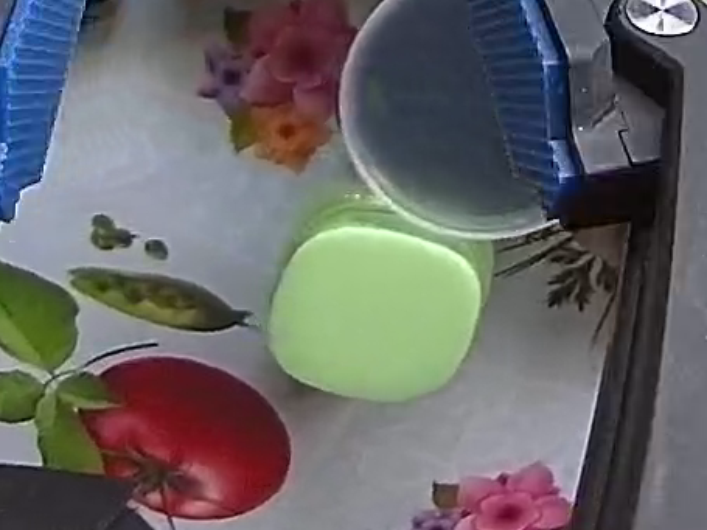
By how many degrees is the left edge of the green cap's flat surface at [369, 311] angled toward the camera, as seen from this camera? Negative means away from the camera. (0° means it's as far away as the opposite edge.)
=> -5
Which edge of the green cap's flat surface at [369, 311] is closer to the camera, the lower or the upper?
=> upper
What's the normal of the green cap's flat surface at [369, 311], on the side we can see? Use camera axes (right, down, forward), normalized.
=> [-0.09, 0.31, -0.95]
